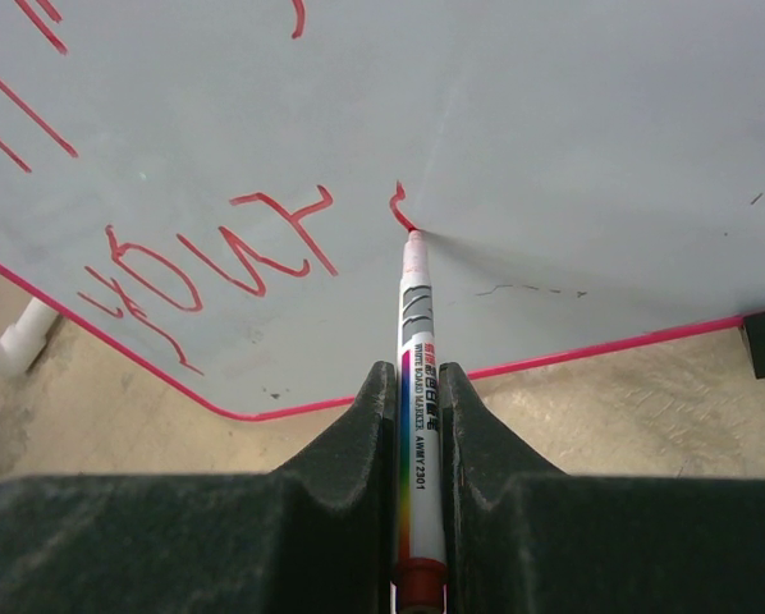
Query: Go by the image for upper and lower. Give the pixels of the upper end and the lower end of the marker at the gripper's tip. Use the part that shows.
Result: [415, 230] and [420, 613]
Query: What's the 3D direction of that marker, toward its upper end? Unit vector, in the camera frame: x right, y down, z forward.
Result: x=0.05, y=-0.52, z=0.85
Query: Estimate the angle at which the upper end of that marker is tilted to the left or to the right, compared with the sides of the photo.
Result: 1 deg to the left
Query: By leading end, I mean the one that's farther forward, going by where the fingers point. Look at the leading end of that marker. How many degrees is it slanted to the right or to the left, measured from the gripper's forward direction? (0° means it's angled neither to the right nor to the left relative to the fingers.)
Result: 1 deg to the left
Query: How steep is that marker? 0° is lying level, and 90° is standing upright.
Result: 33 deg
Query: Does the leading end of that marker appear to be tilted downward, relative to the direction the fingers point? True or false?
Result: true
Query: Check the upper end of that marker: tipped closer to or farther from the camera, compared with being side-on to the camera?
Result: farther from the camera
